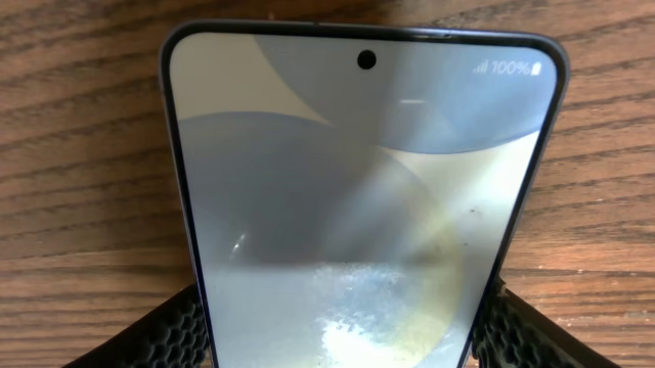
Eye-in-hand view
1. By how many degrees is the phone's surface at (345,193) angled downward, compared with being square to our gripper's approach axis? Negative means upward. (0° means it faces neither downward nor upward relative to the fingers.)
1
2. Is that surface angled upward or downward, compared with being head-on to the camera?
Downward.
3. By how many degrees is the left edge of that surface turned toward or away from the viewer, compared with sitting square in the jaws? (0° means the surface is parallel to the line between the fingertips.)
1° toward the viewer.
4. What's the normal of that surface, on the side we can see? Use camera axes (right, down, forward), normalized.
(0.00, 0.45, -0.89)
